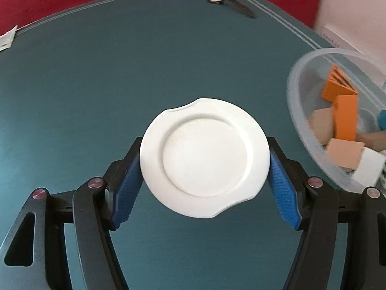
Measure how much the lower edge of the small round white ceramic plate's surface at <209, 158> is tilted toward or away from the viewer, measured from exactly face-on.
Toward by 16°

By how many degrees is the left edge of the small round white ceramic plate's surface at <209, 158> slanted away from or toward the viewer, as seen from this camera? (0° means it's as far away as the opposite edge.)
0°

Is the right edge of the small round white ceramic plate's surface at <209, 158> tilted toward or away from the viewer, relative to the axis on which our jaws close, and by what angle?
Toward by 1°

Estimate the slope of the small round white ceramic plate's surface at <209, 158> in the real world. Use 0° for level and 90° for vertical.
10°

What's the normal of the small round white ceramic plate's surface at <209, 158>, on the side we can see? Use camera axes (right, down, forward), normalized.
x=-0.06, y=-0.34, z=-0.94

